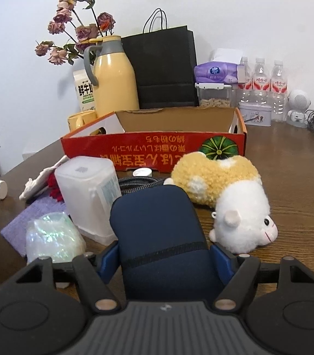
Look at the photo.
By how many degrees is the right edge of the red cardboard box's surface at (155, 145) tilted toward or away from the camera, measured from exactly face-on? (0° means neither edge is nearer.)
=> toward by 19°
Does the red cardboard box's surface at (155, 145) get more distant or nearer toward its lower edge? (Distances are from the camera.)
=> more distant
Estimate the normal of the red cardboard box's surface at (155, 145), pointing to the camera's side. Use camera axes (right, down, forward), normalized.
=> [-0.29, 0.53, -0.80]
